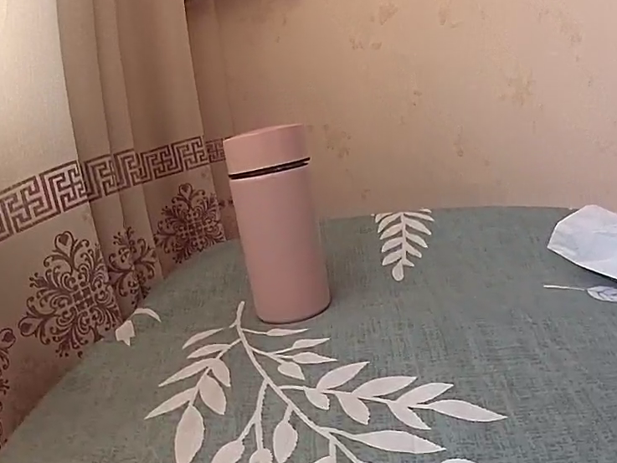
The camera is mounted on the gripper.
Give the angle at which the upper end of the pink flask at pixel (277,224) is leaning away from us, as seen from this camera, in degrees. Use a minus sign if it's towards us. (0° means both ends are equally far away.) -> -13
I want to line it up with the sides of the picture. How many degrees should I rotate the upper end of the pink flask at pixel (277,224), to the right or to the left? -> Turn it right by 11 deg
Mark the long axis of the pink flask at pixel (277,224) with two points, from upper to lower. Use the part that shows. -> (260,129) and (297,320)
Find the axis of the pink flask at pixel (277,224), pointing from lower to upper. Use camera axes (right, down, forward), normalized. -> x=-0.17, y=-0.95, z=-0.25
